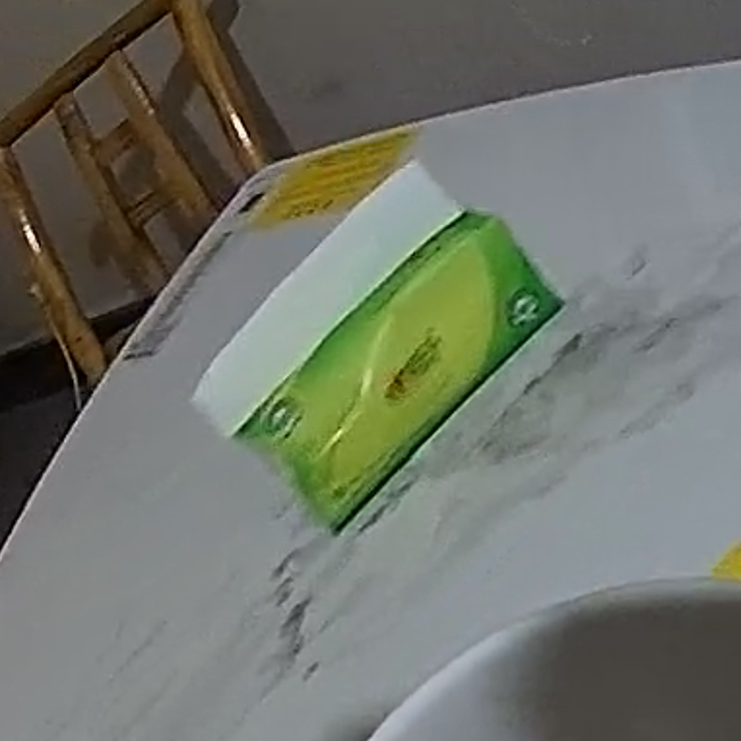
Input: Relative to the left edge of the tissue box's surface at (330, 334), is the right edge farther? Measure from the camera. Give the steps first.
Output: Normal (right, down, forward): (-0.32, -0.26, -0.91)
Result: No
